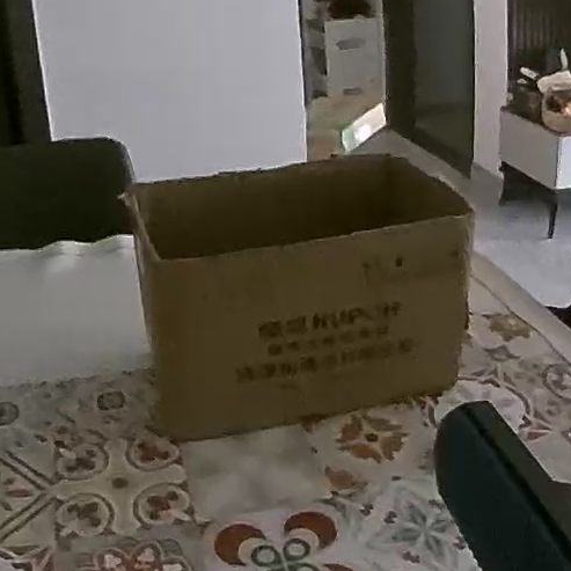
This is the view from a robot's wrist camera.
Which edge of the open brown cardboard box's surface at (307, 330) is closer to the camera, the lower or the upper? The upper edge.
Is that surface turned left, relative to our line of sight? No.
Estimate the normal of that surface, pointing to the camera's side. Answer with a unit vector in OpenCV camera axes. [0.27, 0.48, -0.83]
